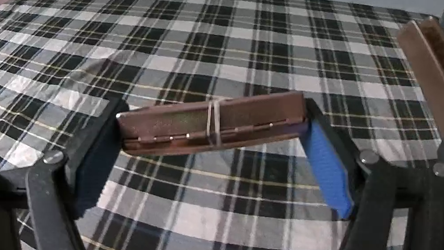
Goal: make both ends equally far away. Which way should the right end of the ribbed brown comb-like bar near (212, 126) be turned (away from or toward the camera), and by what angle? Turn it 3° away from the camera.
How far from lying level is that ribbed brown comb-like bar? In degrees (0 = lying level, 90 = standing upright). 7°.
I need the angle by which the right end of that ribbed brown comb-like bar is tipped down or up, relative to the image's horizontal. 7° up.
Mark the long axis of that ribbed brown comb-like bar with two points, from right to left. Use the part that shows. (306, 110) and (118, 134)
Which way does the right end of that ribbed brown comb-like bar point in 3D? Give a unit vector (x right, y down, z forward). [0.99, -0.14, -0.01]
